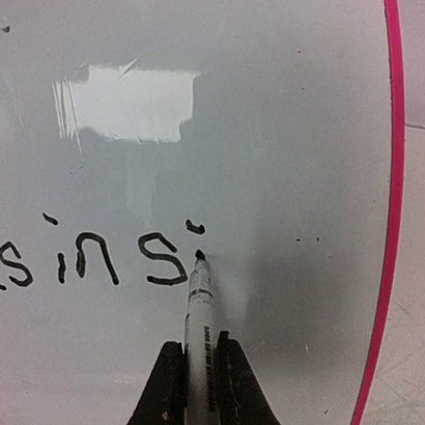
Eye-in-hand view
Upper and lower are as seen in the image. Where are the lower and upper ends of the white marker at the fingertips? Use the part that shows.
[199, 424] and [200, 251]
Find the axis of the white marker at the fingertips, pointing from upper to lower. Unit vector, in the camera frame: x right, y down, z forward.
x=0.03, y=0.23, z=-0.97
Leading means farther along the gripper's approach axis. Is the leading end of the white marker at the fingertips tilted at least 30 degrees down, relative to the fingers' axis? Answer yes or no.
no
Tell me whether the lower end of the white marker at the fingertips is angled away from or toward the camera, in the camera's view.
toward
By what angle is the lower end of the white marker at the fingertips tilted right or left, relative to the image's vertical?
0 degrees
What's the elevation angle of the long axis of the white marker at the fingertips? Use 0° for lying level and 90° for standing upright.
34 degrees
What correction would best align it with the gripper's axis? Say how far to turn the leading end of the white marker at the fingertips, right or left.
0 degrees
